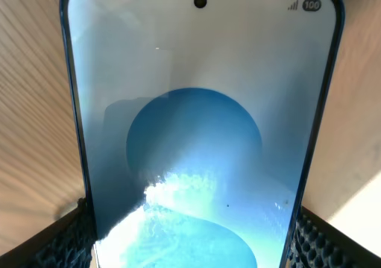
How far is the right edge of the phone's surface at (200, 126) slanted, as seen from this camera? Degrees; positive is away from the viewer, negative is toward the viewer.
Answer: 0
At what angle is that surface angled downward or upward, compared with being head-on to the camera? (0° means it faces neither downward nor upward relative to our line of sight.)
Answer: Down by 17 degrees.
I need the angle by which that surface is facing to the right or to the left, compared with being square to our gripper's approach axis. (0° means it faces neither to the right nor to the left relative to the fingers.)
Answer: Left by 2 degrees.
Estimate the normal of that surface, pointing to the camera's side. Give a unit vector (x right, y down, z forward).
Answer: (-0.05, 0.32, -0.95)
